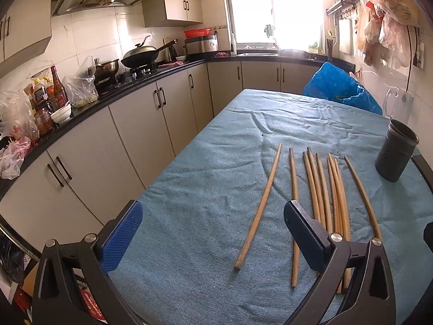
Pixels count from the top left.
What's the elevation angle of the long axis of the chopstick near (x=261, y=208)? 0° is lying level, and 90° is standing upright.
0 degrees
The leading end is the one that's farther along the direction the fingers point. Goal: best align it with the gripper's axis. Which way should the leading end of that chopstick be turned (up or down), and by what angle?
turn it 24 degrees down
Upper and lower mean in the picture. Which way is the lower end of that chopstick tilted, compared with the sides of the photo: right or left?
left
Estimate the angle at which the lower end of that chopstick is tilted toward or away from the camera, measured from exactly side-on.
42 degrees toward
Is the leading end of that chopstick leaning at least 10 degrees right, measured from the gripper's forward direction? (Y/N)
Y
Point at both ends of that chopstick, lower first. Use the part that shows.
(x=235, y=269) and (x=280, y=143)
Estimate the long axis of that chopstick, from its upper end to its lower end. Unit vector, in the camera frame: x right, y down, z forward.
x=-0.44, y=0.60, z=-0.67
